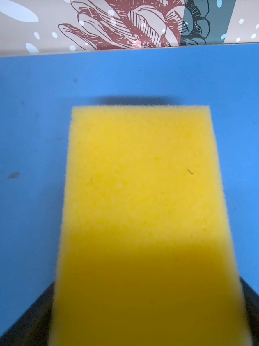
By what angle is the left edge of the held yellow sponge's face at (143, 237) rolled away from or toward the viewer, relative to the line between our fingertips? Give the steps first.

Normal (right, down, forward): [-0.05, -0.34, -0.94]
Line between the fingertips: [1.00, 0.00, -0.08]
Result: toward by 2°

